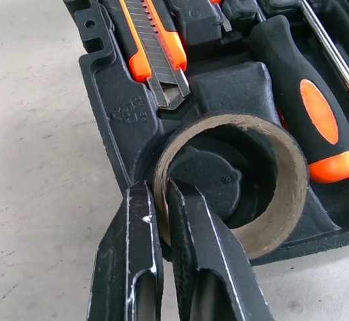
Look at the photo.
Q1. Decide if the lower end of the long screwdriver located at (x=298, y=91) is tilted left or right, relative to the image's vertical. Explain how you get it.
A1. Ends: lower (x=344, y=179); upper (x=254, y=7)
Result: Right

